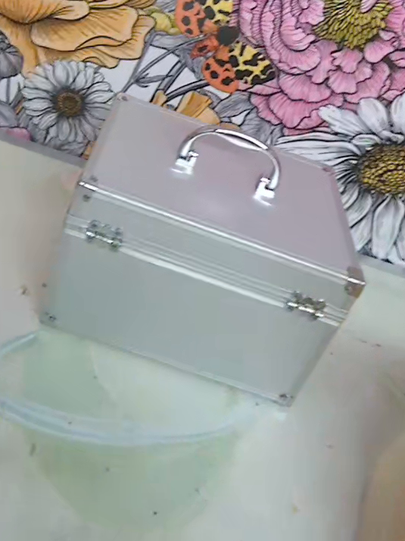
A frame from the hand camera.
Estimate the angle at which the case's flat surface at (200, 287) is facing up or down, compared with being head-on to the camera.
45° down
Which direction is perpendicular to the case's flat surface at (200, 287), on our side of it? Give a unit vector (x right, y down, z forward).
[-0.07, 0.69, -0.72]
